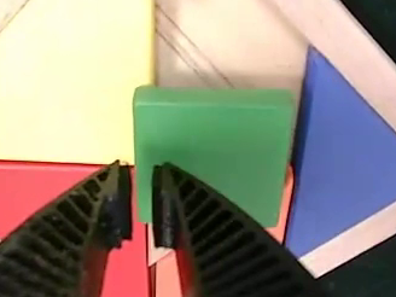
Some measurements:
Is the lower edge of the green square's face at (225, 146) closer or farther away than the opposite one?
farther away
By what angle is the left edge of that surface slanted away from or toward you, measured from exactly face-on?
2° toward
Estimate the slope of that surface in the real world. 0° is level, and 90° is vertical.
0°
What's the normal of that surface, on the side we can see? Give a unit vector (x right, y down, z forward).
(-0.01, 0.57, -0.82)
